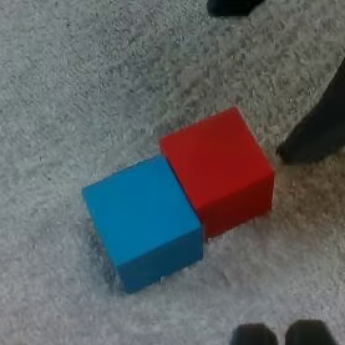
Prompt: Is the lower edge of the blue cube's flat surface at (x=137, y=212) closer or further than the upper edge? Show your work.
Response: Normal (right, down, forward): [-0.08, -0.45, -0.89]
Result: Closer.

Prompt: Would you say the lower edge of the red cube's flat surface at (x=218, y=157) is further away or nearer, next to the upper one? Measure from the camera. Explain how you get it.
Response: Normal (right, down, forward): [-0.08, -0.45, -0.89]
Result: Nearer.

